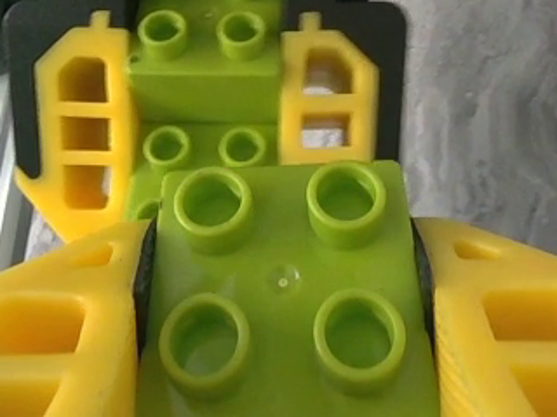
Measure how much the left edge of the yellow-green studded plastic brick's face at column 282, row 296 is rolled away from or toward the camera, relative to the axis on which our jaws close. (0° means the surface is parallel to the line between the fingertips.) 3 deg away from the camera
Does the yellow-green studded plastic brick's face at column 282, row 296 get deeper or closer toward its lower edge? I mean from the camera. closer
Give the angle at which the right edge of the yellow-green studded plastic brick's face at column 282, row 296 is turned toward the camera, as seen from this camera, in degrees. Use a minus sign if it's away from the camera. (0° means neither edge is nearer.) 4
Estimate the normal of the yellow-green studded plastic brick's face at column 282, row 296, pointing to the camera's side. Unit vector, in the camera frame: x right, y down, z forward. (-0.08, -0.48, -0.87)
